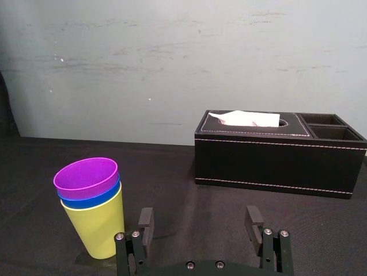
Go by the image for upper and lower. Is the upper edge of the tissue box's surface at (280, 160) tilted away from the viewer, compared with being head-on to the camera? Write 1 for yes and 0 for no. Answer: 0
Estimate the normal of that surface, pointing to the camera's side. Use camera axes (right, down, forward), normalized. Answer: [-0.24, 0.42, -0.88]
